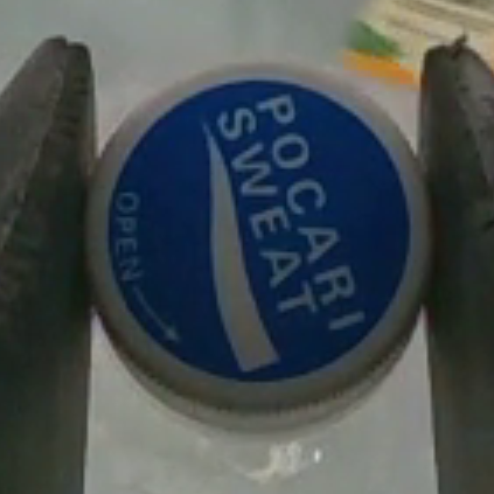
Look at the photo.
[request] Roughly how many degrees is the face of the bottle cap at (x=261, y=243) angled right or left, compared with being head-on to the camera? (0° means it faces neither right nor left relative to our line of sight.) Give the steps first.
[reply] Normal (right, down, forward): (0.00, -0.28, -0.96)
Result: 1° right.
